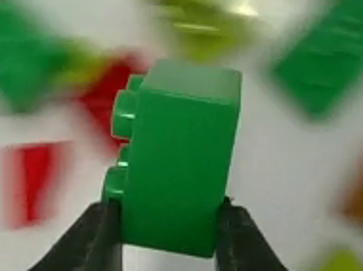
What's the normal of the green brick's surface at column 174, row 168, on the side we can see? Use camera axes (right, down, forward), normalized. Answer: (-0.10, 0.19, -0.98)
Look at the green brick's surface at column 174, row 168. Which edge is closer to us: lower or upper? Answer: upper
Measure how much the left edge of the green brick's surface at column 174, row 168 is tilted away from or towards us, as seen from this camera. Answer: 6° away
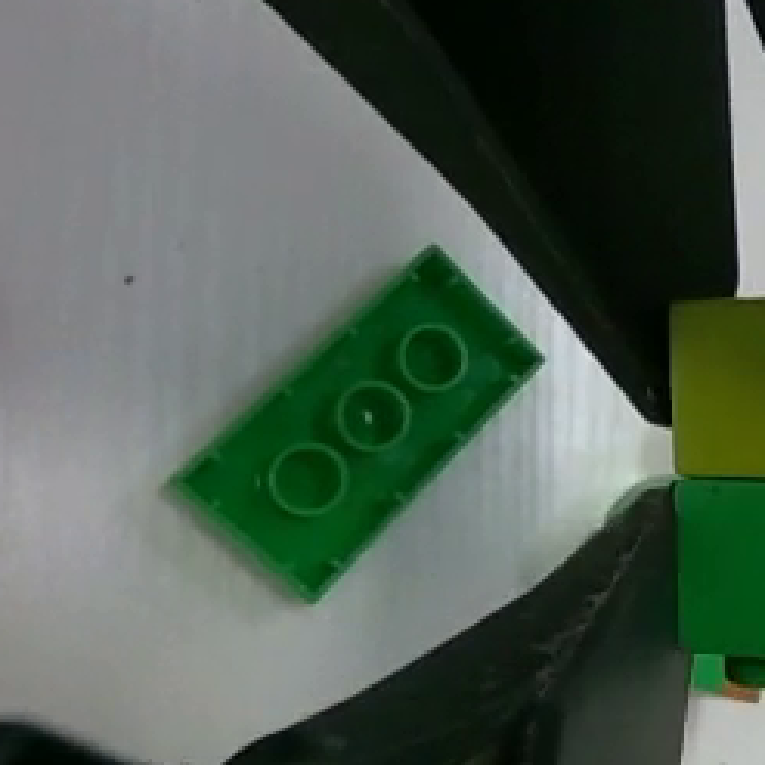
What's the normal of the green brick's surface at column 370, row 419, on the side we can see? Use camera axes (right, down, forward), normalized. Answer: (0.25, -0.15, -0.96)
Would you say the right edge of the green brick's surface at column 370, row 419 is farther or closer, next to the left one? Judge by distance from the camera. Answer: farther
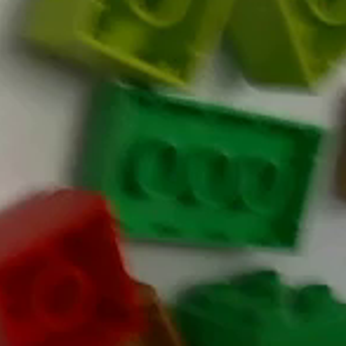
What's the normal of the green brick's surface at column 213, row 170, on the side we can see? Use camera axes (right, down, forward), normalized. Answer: (0.63, 0.16, -0.76)
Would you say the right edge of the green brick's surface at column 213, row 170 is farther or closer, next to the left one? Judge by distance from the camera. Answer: farther
